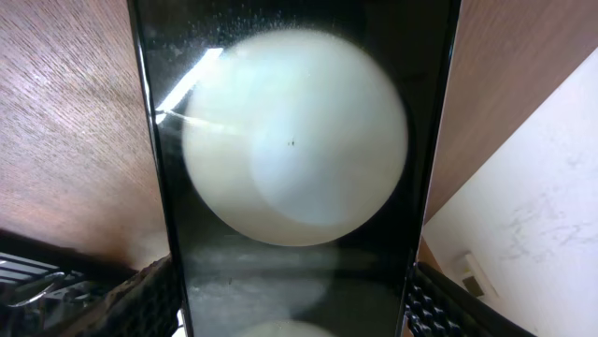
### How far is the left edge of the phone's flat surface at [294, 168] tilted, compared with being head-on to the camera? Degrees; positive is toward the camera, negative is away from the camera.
-1

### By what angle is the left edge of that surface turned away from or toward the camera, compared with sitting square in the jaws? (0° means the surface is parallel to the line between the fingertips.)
0 degrees.

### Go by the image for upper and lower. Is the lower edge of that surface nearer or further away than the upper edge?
Further away.

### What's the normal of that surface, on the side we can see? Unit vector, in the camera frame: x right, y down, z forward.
[0.00, 0.36, -0.93]

